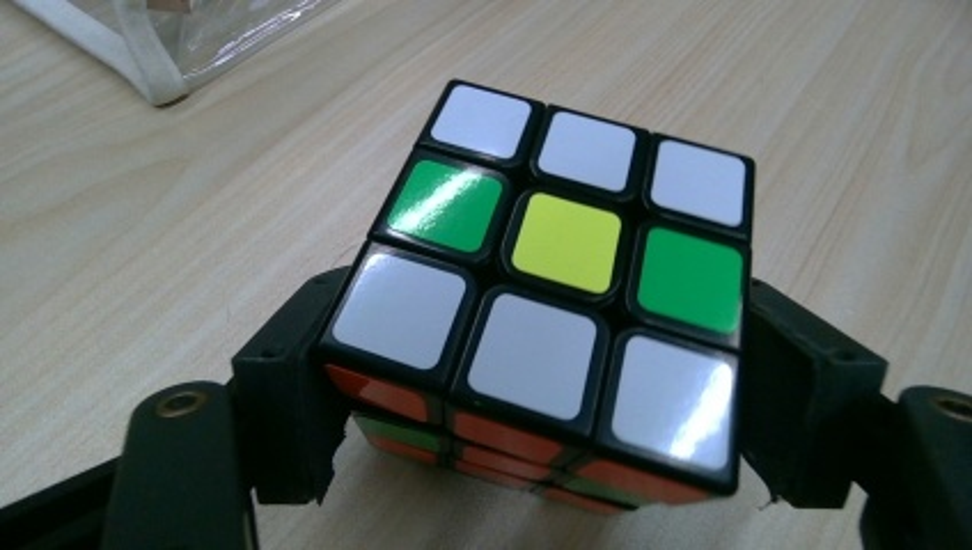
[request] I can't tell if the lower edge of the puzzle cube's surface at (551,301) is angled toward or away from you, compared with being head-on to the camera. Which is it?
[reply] Toward
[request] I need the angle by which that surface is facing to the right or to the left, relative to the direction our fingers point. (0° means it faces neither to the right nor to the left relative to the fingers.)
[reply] Right by 5°
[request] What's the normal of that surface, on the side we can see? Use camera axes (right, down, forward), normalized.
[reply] (0.06, -0.42, -0.90)
